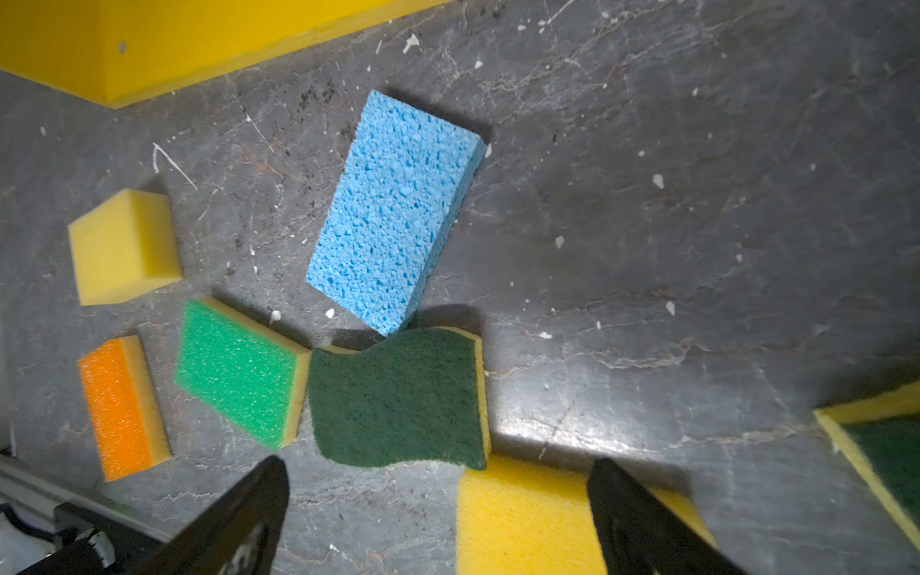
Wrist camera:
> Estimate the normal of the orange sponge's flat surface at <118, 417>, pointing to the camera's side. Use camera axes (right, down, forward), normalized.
x=-0.27, y=0.05, z=-0.96
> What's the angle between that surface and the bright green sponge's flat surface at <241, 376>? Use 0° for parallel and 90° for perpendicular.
1 deg
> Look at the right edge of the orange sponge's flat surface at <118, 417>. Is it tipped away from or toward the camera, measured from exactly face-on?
Toward
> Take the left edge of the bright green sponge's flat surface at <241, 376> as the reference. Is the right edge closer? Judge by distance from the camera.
Yes
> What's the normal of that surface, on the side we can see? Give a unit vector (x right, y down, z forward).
x=-0.29, y=0.06, z=-0.95
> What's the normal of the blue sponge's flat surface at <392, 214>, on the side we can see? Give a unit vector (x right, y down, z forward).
x=-0.31, y=0.05, z=-0.95
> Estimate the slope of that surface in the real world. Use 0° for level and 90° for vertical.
0 deg
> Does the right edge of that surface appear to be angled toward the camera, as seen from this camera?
Yes
